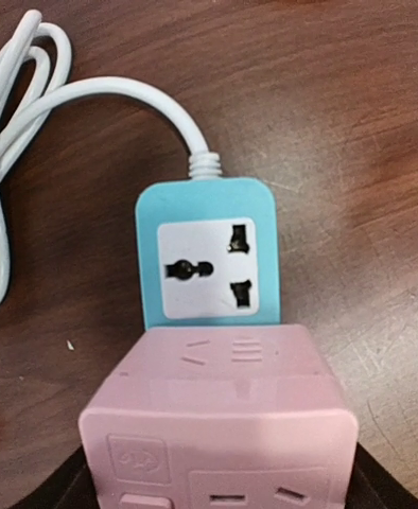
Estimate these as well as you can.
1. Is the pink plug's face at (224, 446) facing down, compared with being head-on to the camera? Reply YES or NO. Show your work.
Normal (right, down, forward): [-0.09, 0.08, -0.99]
Result: YES
